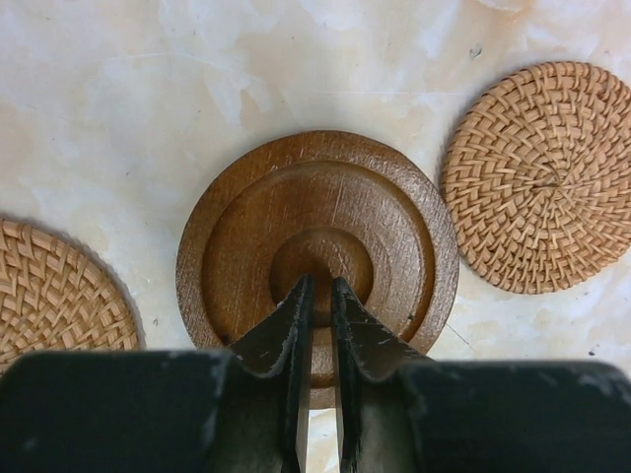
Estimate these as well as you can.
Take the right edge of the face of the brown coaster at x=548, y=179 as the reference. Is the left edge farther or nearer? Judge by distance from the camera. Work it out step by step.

Normal (right, down, forward): x=0.14, y=0.19, z=-0.97
Result: nearer

